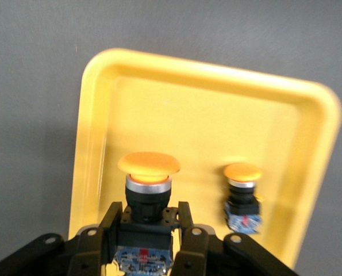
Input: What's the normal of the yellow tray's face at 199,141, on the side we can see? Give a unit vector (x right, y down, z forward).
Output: (0.01, 0.19, -0.98)
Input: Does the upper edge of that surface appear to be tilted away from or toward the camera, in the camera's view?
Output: Toward the camera
